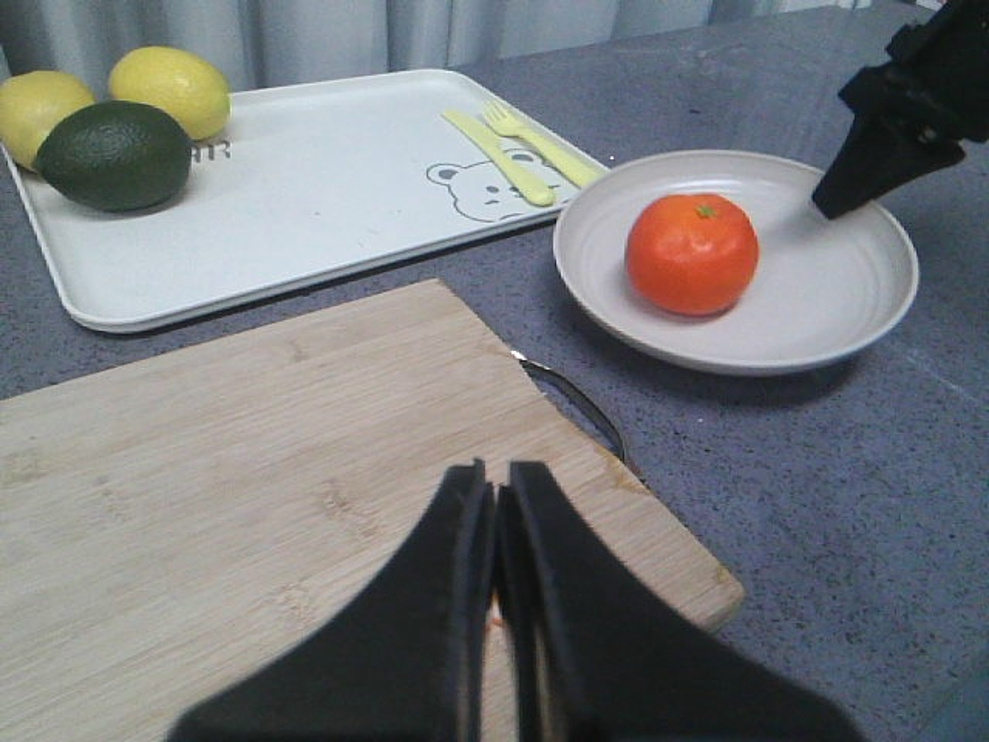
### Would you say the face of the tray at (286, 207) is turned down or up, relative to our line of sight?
Up.

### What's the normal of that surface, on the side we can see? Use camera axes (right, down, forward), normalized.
(0.09, -0.75, -0.66)

